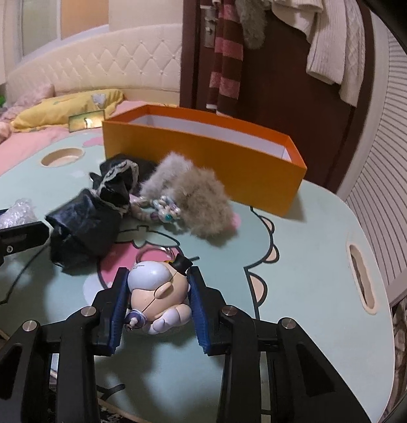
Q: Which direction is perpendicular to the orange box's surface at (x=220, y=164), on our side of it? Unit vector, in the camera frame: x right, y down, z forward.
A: (-0.25, 0.62, -0.74)
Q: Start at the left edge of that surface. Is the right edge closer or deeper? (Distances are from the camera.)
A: closer
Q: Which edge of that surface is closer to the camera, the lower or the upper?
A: the upper edge
